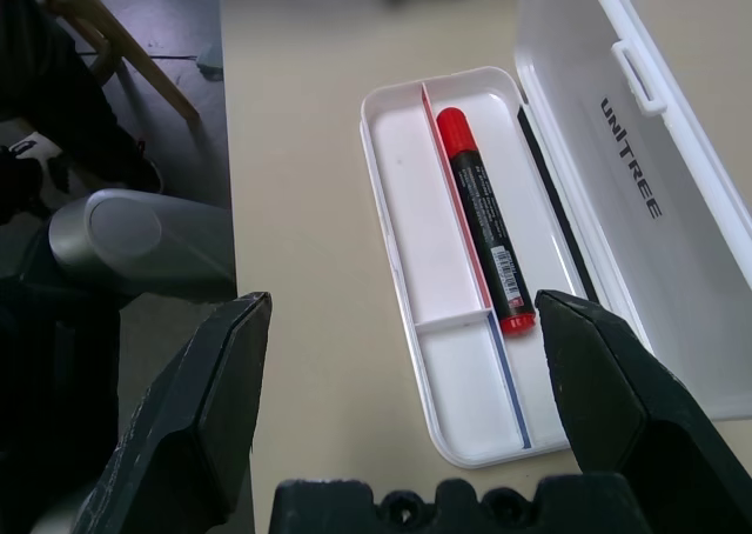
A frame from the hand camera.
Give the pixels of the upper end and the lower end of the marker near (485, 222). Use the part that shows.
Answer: (446, 109) and (523, 333)
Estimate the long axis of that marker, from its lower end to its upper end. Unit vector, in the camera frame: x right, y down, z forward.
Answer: [-0.20, -0.89, 0.41]
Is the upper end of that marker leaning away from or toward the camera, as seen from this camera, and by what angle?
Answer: 28 degrees away
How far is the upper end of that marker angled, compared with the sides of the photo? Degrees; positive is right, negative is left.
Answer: -19
